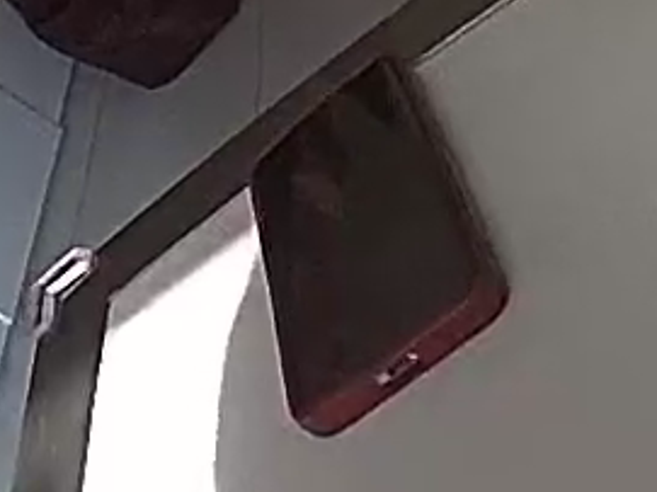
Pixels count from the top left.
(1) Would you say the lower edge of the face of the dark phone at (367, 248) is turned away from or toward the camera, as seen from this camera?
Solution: Toward
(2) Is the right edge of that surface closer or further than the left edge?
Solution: Closer
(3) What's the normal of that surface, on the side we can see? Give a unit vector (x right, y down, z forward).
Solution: (-0.69, -0.58, -0.43)
